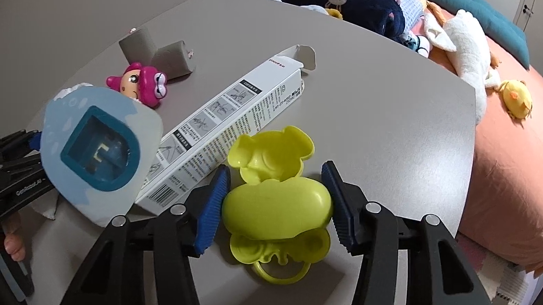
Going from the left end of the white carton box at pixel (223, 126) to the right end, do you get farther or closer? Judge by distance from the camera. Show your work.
Ends: right (312, 49); left (138, 205)
Axis, left to right (right, down, forward): (0.65, -0.69, 0.30)
Result: farther
